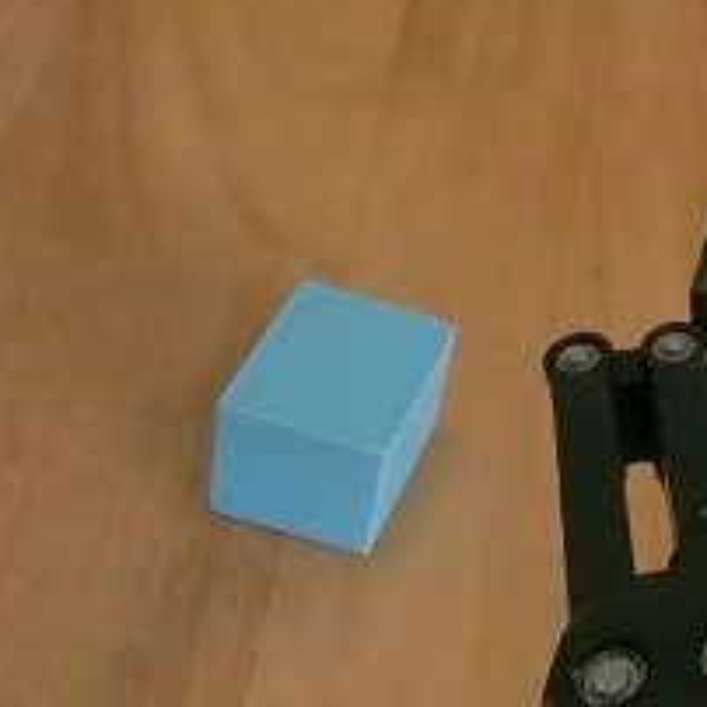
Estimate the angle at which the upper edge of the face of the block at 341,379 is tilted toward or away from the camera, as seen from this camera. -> 37 degrees away
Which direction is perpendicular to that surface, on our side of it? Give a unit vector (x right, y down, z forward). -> x=0.06, y=-0.62, z=-0.78
